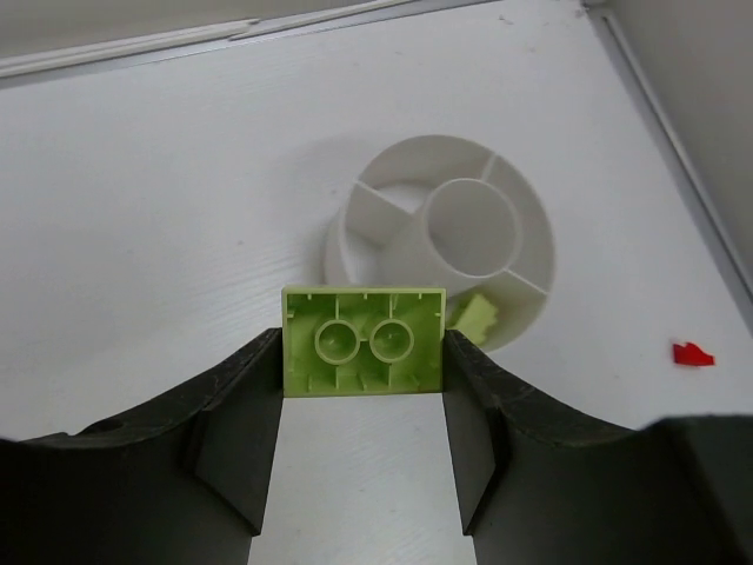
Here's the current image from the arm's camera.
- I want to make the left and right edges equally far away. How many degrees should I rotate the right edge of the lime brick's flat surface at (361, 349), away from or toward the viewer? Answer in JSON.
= {"turn": "toward", "degrees": 5}
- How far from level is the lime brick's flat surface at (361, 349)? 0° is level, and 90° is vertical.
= 13°
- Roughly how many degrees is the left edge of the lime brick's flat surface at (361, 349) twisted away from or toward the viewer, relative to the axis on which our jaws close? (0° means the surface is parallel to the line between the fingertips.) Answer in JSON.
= {"direction": "toward", "degrees": 7}
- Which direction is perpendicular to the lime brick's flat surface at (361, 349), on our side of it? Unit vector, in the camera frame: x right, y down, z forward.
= (0.11, -0.06, -0.99)
